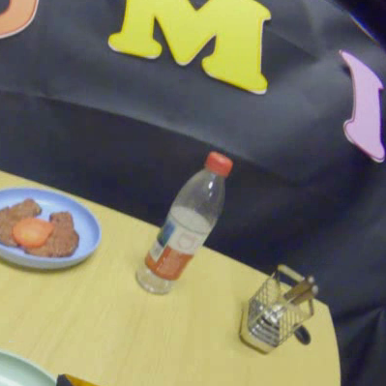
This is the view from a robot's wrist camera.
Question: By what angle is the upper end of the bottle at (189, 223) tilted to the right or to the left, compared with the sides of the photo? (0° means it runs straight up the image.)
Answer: 30 degrees right.

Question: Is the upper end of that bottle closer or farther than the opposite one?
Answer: Closer.

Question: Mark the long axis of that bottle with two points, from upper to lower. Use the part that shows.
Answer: (224, 155) and (145, 289)

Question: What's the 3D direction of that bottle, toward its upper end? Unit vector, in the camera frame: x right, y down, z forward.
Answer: x=0.45, y=-0.87, z=-0.20

